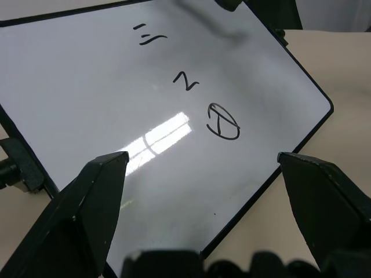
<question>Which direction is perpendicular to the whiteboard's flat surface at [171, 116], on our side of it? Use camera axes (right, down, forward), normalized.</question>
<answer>[0.38, -0.39, -0.84]</answer>
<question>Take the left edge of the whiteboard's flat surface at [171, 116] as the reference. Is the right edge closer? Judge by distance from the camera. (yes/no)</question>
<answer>No</answer>
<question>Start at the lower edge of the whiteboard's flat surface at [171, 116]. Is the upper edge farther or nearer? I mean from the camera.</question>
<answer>Farther</answer>
